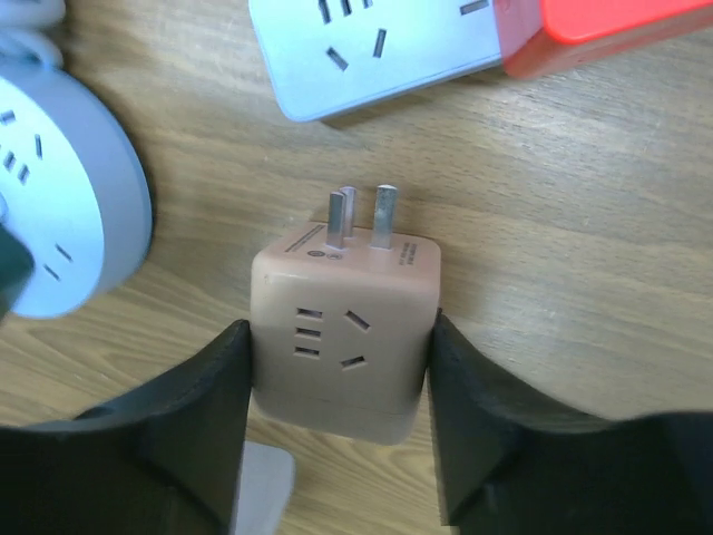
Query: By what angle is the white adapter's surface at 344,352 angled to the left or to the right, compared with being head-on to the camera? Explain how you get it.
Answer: Normal (right, down, forward): [-0.17, 0.32, -0.93]
Result: left by 13 degrees
